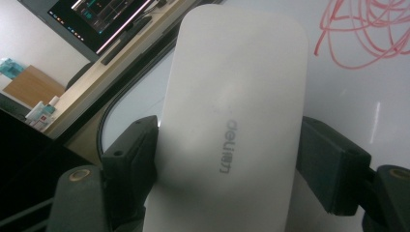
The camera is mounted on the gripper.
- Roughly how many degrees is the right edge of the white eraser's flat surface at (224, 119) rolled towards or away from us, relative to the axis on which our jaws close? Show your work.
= Normal (right, down, forward): x=-0.03, y=-0.10, z=-0.99
Line between the fingertips: x=1.00, y=0.00, z=0.00
Result: 2° towards us
